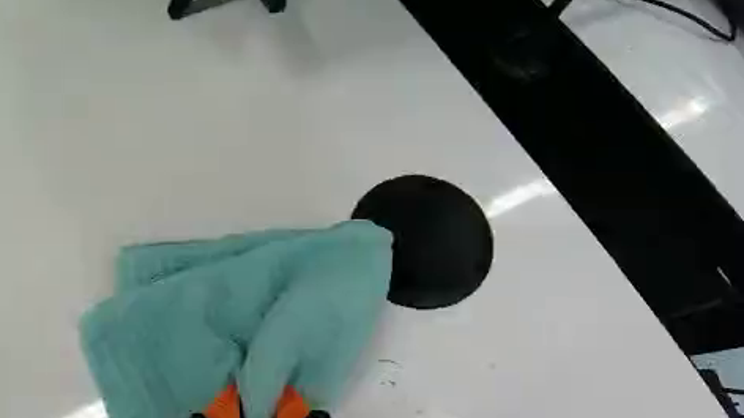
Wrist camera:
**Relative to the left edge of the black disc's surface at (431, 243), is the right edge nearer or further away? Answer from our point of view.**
Further away.

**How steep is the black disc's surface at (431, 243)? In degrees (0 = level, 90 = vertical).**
0°.

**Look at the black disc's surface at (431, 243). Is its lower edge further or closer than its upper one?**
Closer.

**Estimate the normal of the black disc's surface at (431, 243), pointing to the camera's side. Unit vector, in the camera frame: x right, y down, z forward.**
(0.24, -0.50, -0.83)

